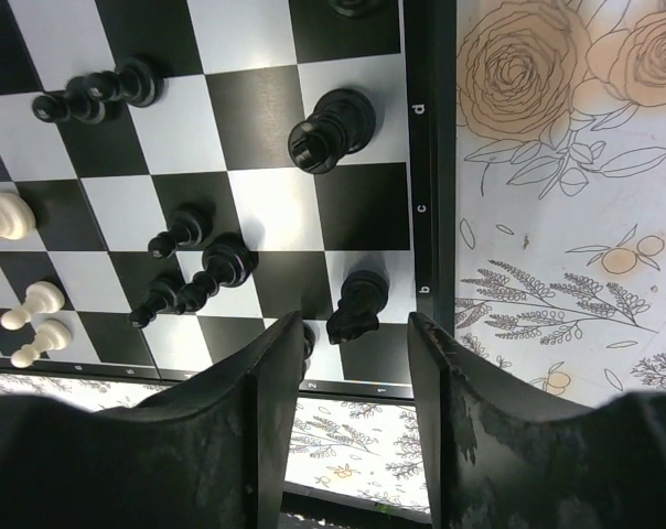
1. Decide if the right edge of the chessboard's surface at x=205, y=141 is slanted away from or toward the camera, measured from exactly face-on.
toward
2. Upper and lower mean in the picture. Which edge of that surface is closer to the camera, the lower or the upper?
upper
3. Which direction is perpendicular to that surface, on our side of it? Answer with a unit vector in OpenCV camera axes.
x=-0.25, y=0.47, z=-0.85
